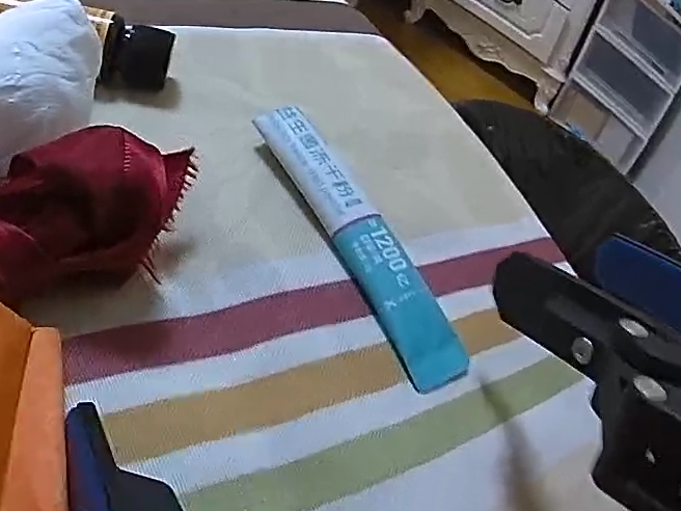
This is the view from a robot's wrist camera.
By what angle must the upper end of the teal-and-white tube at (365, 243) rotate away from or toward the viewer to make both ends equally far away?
turn it 16 deg toward the viewer
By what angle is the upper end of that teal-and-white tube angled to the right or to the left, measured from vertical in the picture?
34 deg left
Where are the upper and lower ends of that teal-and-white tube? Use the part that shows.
(265, 109) and (453, 384)
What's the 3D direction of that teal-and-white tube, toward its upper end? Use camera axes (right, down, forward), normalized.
[-0.56, -0.79, 0.27]
